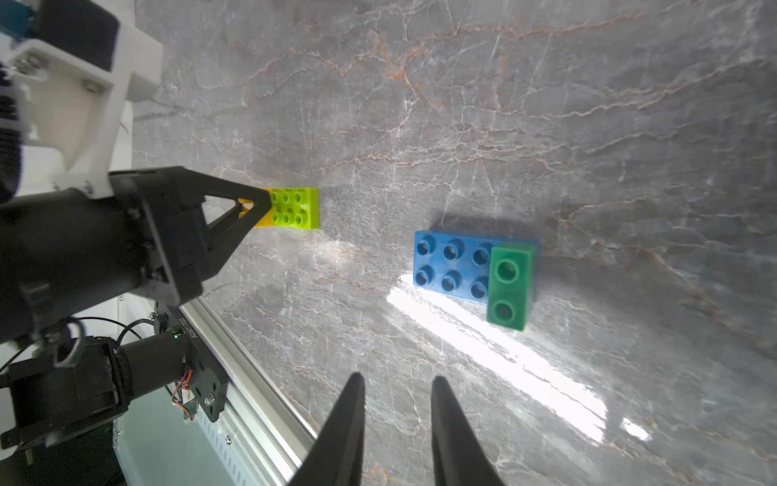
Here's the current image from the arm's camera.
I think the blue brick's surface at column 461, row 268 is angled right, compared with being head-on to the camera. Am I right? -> No.
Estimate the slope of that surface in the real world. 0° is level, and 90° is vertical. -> 3 deg.
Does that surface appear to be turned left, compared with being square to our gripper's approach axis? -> Yes.
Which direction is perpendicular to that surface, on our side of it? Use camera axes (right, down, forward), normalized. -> [-0.55, 0.06, -0.83]
